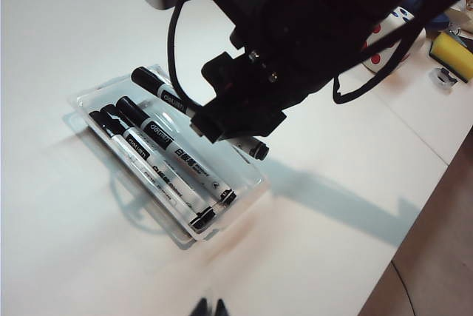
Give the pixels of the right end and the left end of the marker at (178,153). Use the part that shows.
(231,202) and (119,100)

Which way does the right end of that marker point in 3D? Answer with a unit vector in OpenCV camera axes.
[0.74, 0.67, -0.06]

